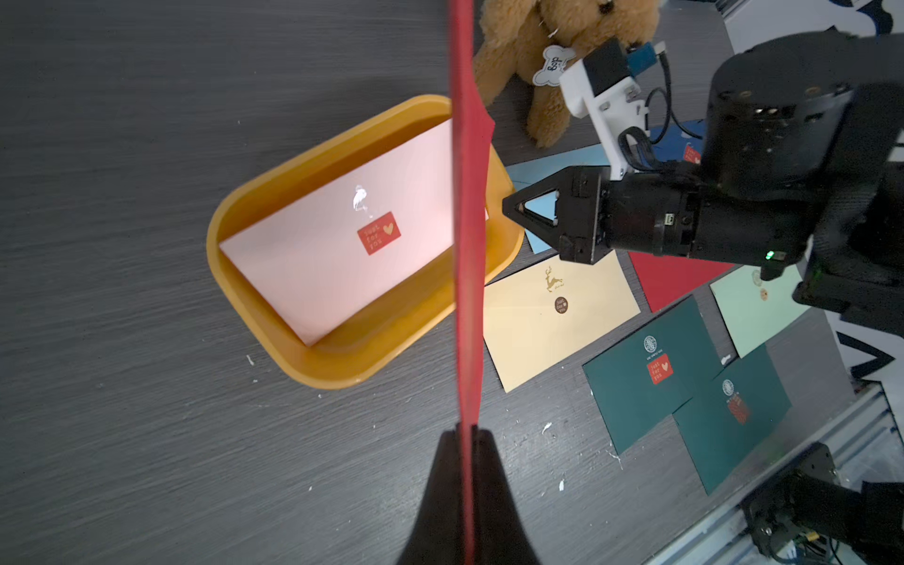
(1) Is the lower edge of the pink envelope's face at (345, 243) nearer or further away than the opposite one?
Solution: Further away
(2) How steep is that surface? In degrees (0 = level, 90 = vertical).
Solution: 29 degrees
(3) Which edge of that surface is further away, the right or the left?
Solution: The right edge
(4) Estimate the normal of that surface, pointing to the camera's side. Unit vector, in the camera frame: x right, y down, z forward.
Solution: [0.53, 0.26, -0.81]
